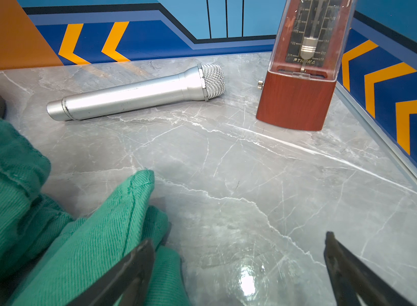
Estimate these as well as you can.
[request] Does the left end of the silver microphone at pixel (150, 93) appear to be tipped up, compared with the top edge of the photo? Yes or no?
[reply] no
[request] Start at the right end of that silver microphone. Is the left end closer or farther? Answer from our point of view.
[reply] farther
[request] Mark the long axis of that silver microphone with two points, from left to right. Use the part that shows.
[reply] (49, 114) and (223, 77)
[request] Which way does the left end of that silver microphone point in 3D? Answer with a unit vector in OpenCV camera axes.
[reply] x=-0.97, y=0.24, z=0.07
